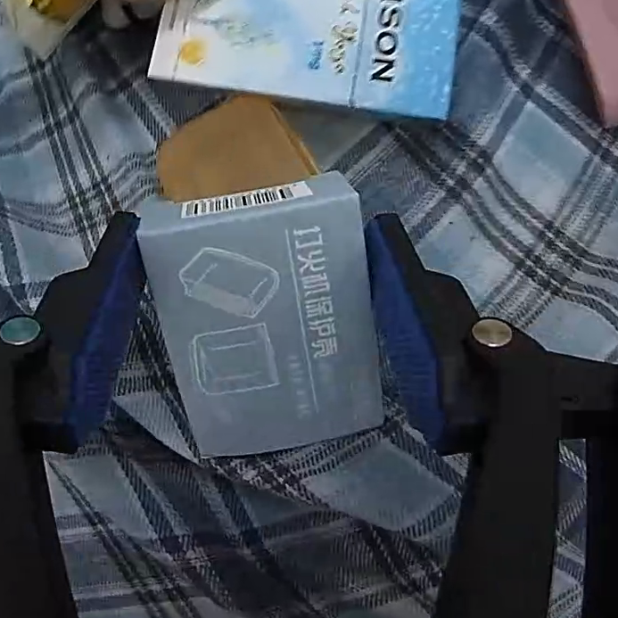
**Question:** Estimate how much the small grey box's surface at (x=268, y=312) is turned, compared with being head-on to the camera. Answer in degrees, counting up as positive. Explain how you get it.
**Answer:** Normal (right, down, forward): (0.05, 0.42, -0.91)
Result: -25

